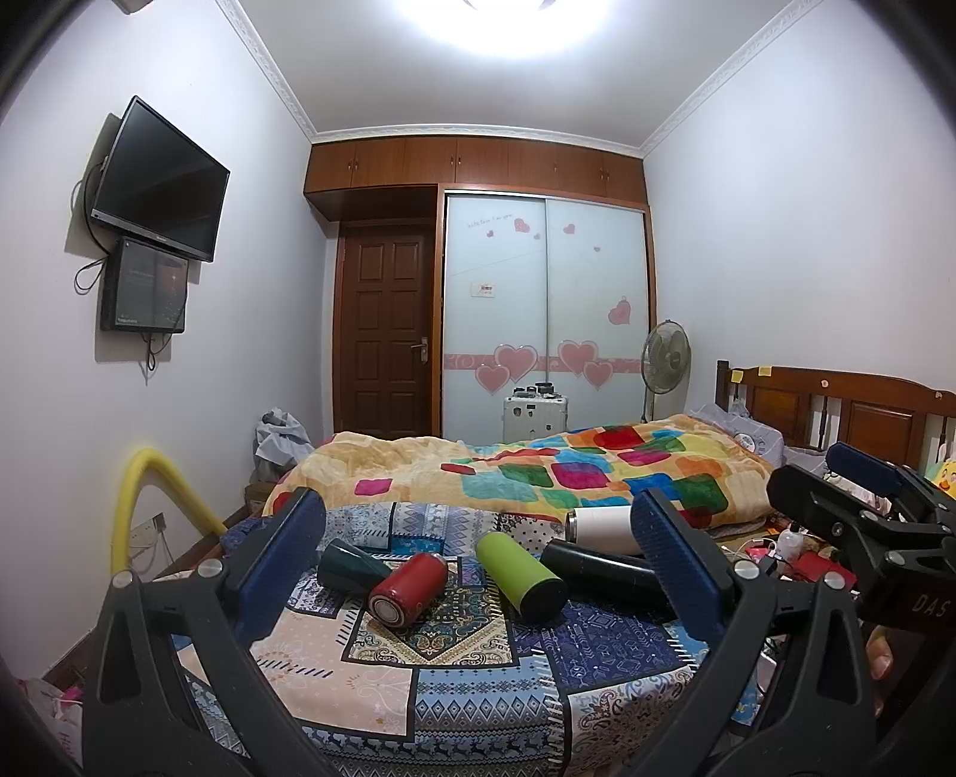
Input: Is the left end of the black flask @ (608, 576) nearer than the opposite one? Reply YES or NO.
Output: NO
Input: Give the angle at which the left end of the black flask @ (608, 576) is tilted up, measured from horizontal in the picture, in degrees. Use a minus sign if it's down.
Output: 19
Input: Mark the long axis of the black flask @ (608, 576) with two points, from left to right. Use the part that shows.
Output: (542, 552) and (674, 596)
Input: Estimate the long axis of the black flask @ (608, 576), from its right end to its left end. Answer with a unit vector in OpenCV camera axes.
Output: x=-0.74, y=-0.11, z=0.66
